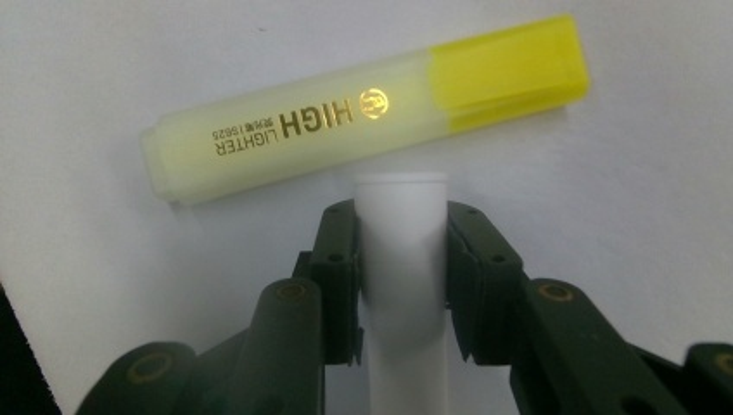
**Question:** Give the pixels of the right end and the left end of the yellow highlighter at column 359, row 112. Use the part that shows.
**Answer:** column 585, row 53 and column 146, row 169

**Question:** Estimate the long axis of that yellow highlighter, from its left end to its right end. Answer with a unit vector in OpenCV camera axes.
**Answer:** (0.97, -0.26, 0.01)

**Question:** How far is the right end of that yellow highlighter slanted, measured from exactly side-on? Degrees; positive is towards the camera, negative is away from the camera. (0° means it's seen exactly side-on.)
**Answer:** -4

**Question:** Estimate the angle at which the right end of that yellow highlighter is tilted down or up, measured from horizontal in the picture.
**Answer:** Up by 15°

